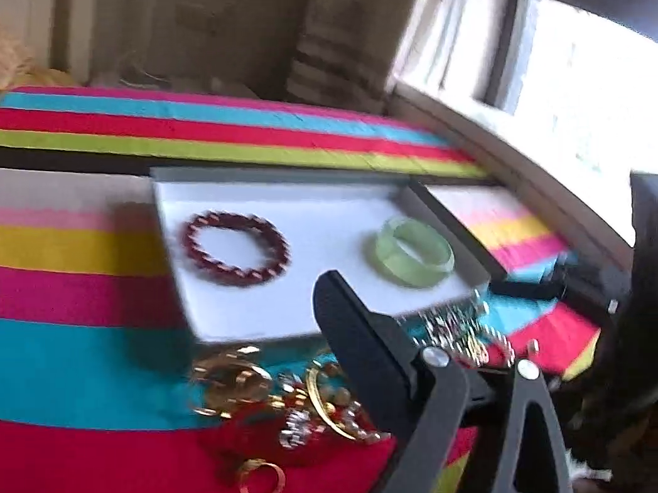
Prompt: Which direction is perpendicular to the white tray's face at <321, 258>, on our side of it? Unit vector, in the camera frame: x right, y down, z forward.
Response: x=0.35, y=-0.76, z=-0.55

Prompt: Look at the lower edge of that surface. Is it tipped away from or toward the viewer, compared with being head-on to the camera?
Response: Toward the viewer.

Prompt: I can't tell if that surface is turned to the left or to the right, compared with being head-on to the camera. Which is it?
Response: To the right.

